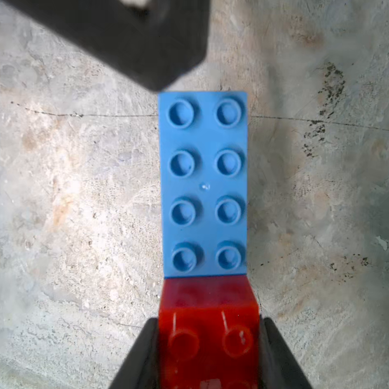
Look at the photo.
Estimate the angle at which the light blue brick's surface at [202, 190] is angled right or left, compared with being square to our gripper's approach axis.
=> right by 4°
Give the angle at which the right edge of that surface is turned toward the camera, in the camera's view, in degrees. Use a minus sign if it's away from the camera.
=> -4
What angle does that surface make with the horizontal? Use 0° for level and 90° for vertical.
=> 1°
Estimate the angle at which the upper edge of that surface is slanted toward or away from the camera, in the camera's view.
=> toward by 8°
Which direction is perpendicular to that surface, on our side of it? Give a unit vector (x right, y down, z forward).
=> x=0.04, y=0.16, z=-0.99
